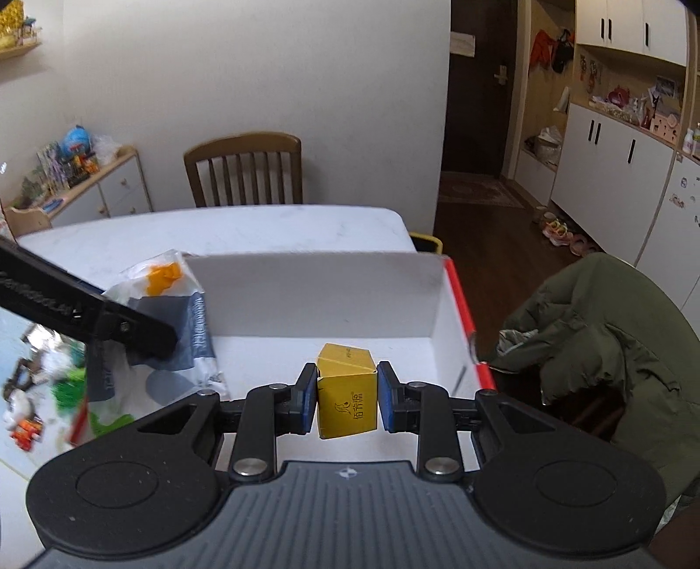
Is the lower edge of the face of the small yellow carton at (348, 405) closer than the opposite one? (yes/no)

no

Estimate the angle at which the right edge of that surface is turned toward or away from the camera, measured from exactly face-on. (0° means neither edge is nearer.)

14° away from the camera

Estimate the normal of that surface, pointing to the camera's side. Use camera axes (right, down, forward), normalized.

[0.22, 0.08, -0.97]

